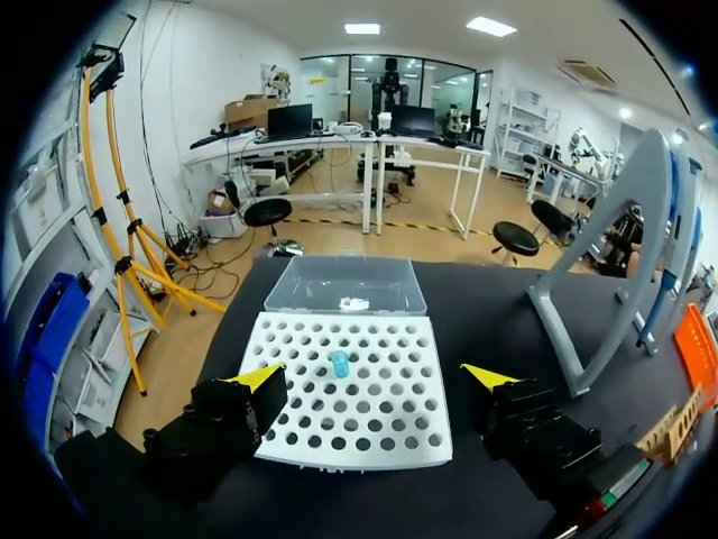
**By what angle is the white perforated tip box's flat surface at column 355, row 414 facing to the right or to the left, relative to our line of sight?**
0 degrees.

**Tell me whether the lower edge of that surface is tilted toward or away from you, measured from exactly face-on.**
Toward me.

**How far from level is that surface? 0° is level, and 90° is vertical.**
1 degree.

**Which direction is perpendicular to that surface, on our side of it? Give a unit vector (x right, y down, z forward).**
(0.03, -0.76, -0.65)

